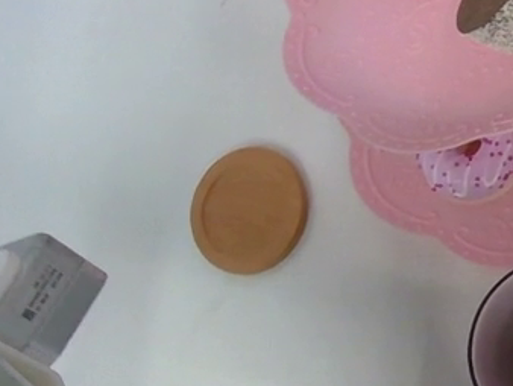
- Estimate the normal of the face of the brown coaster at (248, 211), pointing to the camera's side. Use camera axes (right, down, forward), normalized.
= (-0.60, -0.28, -0.75)
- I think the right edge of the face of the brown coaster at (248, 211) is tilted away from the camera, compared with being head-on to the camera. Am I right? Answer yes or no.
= no
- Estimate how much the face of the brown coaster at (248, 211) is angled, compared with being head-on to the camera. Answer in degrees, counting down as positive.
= -19
